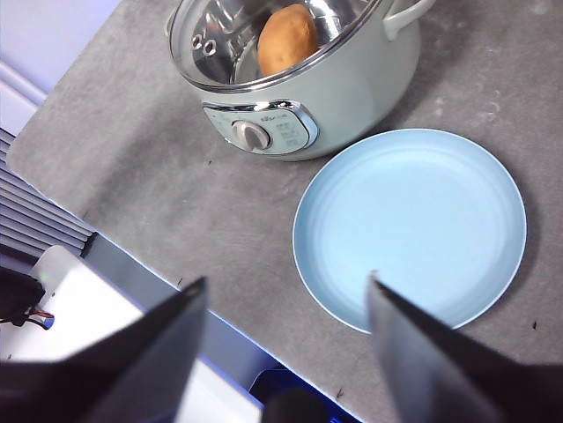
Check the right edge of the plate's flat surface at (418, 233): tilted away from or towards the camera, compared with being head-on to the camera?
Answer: Towards the camera.
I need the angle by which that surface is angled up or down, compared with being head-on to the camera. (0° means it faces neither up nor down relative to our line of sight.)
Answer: Up by 21°.
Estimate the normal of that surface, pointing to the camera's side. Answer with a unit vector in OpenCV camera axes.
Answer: x=-0.42, y=-0.40, z=-0.81
